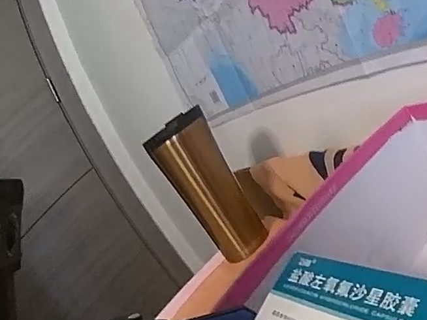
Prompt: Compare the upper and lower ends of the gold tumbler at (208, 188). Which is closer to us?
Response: Upper.

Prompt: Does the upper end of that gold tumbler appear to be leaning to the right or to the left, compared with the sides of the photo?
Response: Left.

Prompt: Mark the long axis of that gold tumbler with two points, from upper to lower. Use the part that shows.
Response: (169, 121) and (251, 254)

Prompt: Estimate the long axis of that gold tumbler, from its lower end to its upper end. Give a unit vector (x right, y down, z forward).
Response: x=-0.53, y=-0.83, z=-0.18

